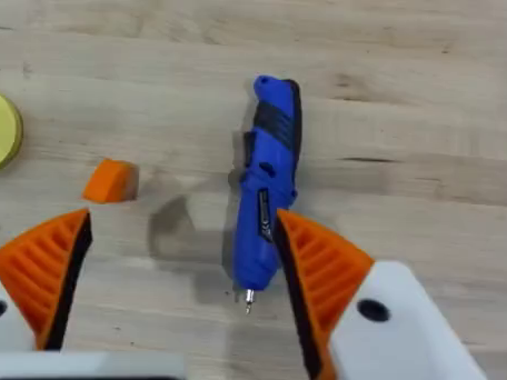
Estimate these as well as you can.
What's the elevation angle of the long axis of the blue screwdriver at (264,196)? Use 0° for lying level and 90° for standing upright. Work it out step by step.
Ends: upper (285,77); lower (243,312)
Axis, lower to upper (right, down, forward): (0.17, -0.98, 0.08)
Up: (0.14, -0.01, -0.99)
Result: 3 deg
